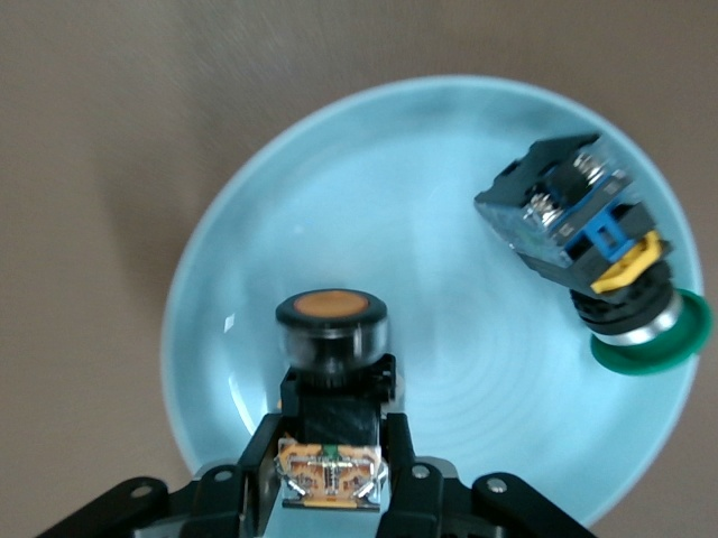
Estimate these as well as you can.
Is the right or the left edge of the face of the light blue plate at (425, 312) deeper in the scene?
The right edge.
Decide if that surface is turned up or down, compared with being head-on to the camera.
Down.
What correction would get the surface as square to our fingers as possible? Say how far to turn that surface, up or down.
Turn it 11 degrees up.
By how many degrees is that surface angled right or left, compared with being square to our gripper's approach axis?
7 degrees right.
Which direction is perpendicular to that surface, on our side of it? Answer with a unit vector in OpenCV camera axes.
(0.11, 0.27, -0.96)
